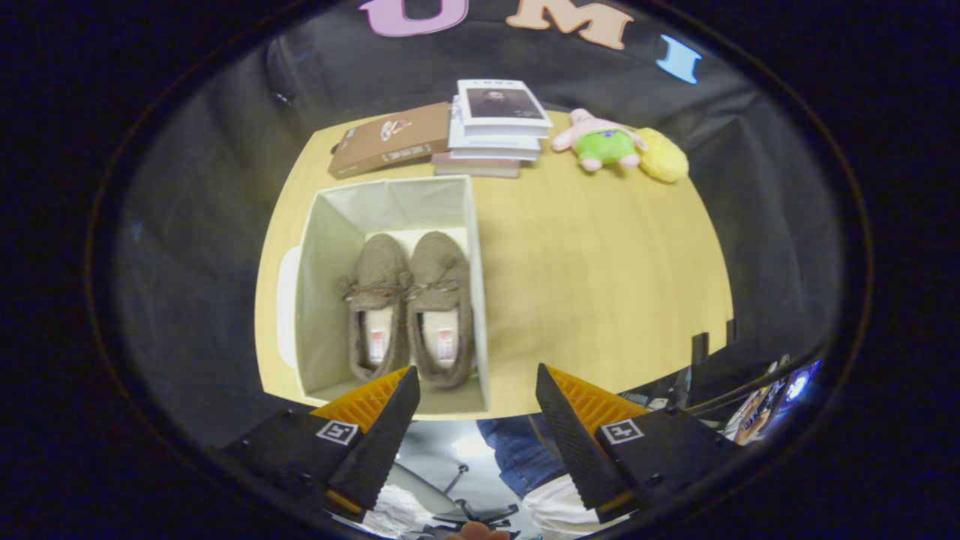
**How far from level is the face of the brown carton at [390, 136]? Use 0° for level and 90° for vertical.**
9°

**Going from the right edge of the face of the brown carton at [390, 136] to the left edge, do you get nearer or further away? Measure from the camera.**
further away

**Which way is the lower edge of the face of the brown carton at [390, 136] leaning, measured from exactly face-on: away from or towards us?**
towards us

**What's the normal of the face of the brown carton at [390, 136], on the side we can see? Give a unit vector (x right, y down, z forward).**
[-0.16, -0.28, -0.95]

